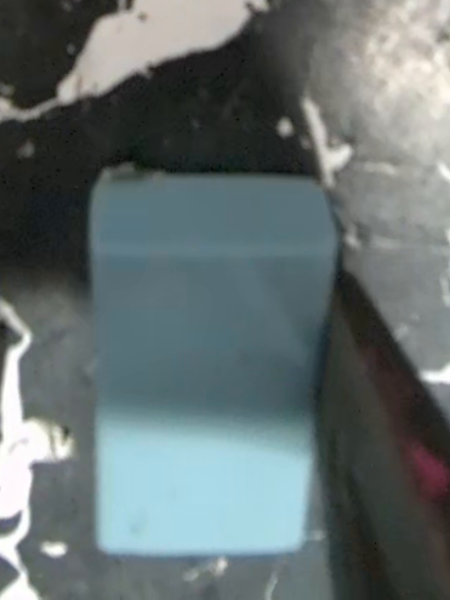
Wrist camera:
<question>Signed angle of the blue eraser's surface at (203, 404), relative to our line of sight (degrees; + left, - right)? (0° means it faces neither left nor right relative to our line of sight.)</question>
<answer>-3</answer>
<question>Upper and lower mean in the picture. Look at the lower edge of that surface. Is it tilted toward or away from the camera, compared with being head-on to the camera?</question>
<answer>Away from the camera</answer>
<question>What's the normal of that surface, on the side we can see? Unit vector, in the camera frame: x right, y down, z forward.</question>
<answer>(0.06, 0.71, -0.70)</answer>
